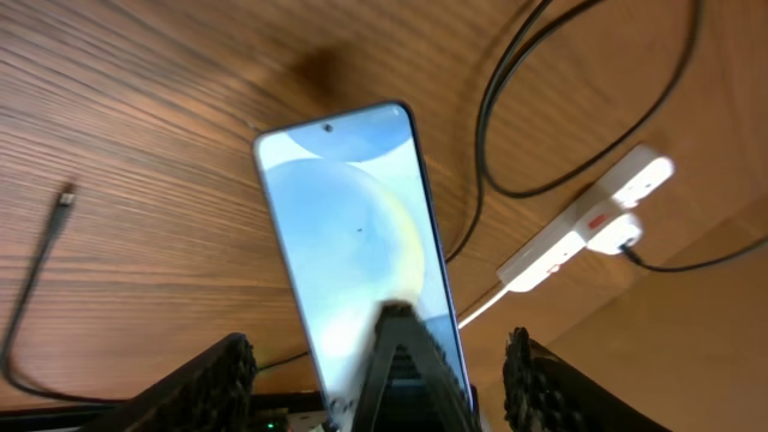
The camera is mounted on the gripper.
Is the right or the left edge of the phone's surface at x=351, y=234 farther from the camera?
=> the left edge
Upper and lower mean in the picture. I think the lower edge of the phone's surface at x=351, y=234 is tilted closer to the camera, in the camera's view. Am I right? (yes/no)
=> no
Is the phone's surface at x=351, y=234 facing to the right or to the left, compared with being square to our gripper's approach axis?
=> to the left
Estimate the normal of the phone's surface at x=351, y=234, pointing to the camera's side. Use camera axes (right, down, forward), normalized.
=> [-0.17, 0.23, -0.96]
